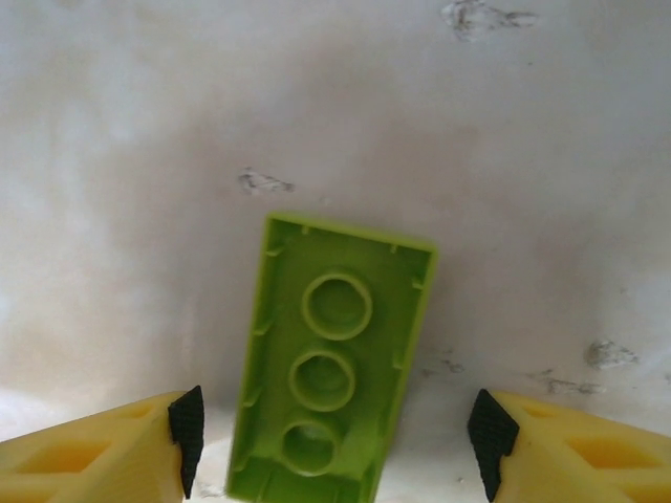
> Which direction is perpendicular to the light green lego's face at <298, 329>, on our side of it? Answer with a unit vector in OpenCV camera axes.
(-0.16, 0.19, -0.97)
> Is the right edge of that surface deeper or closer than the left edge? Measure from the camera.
closer
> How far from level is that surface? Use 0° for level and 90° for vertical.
2 deg
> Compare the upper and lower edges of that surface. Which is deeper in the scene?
lower
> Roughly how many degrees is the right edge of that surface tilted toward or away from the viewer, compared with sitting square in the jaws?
toward by 9 deg
